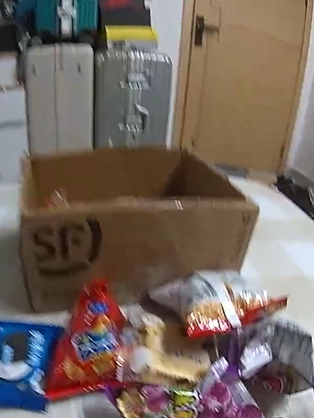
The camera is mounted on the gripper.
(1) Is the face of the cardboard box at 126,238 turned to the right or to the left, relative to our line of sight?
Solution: Right
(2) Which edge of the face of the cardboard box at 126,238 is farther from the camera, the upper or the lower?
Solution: Lower
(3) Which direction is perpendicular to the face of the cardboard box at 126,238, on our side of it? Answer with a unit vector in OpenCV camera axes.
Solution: x=0.28, y=0.42, z=-0.86
